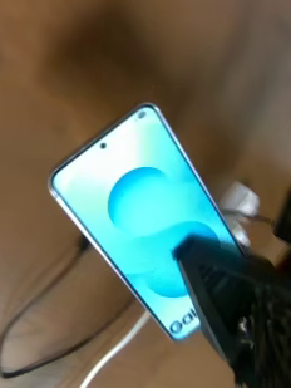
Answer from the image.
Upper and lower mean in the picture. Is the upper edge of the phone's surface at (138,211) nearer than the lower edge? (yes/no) yes
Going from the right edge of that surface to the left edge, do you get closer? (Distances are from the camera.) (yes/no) yes
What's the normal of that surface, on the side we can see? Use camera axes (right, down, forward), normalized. (0.40, 0.34, -0.85)
